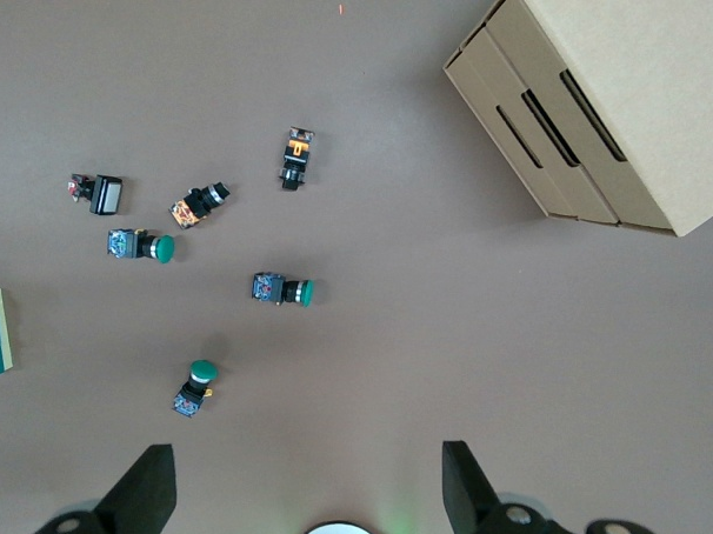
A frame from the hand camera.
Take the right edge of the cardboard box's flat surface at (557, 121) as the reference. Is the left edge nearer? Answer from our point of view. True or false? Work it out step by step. Normal (right, down, forward): (-0.78, 0.62, 0.09)
Result: False
